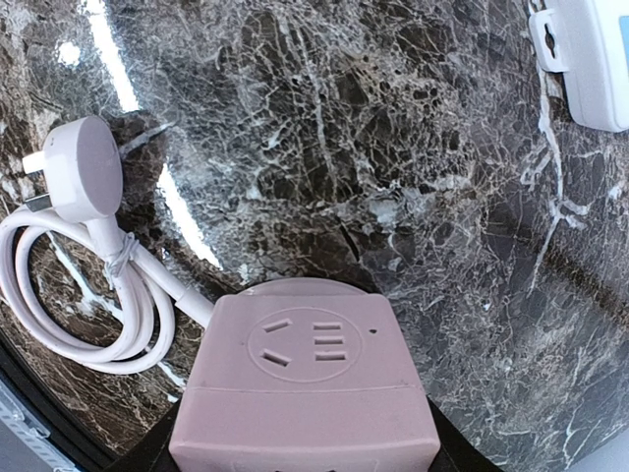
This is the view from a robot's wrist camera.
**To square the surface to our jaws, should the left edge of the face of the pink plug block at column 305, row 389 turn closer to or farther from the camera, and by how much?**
Turn it farther from the camera by 1°.

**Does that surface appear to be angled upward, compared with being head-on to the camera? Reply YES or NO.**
YES

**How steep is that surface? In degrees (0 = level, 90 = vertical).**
88°.

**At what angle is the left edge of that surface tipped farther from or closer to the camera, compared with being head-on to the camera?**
0°.

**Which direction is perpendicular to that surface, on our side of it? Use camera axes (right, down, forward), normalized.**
(0.01, -0.90, -0.43)

